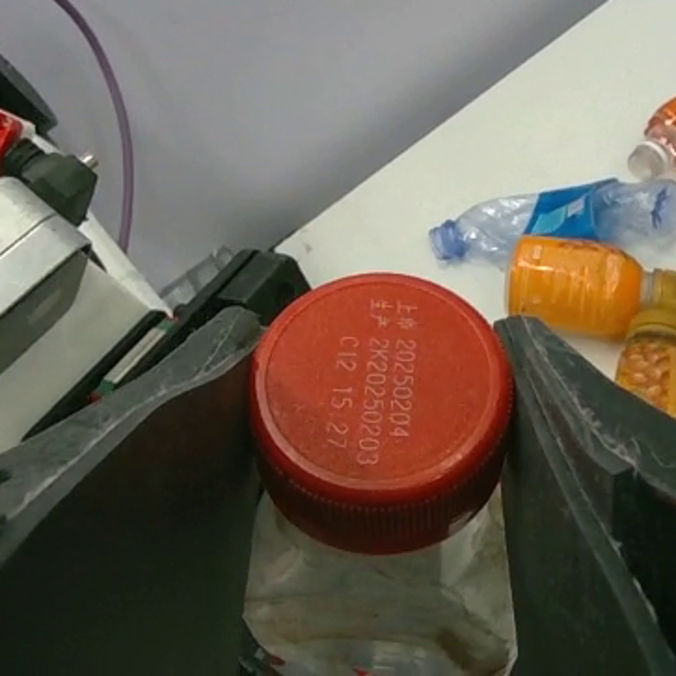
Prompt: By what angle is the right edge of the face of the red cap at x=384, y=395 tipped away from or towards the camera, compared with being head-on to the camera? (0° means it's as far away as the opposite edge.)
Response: 3° towards the camera.

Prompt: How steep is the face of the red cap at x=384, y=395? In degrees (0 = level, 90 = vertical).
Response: 22°.

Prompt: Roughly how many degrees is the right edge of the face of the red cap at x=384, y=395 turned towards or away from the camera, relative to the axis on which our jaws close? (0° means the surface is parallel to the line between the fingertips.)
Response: 2° towards the camera.

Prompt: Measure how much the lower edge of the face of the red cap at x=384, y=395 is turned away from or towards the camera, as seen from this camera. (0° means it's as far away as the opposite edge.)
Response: 30° towards the camera.

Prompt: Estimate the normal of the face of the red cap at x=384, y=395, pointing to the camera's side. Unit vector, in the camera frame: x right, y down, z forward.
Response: [-0.09, -0.56, -0.82]

